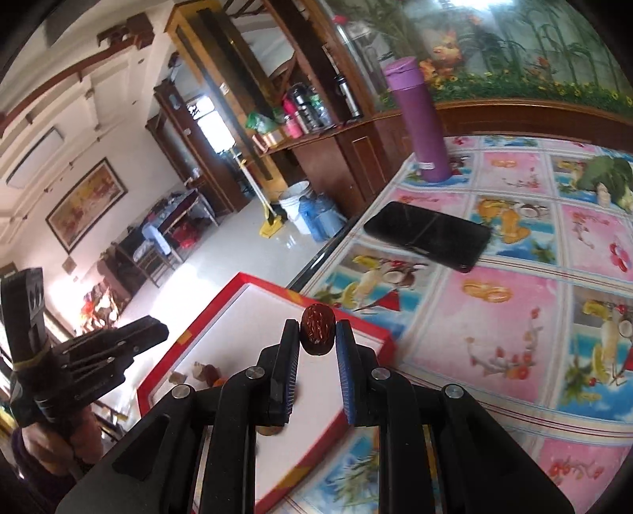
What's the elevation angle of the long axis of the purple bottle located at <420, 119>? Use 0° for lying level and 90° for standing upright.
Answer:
88 degrees
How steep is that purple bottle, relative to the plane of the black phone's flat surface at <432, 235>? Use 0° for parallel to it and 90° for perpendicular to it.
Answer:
86 degrees
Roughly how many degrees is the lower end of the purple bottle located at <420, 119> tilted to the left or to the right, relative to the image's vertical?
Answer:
right by 20 degrees
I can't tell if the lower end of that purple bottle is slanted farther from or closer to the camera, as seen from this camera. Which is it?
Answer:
farther
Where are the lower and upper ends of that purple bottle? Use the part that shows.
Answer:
<439, 182> and <394, 60>
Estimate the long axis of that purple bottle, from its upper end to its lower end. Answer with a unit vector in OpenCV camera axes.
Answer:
x=0.46, y=0.71, z=0.54
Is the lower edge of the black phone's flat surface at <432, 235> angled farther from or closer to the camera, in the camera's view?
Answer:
closer
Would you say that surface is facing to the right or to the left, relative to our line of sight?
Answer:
left
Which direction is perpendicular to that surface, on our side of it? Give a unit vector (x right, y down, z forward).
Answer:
x=-0.42, y=-0.69, z=-0.60
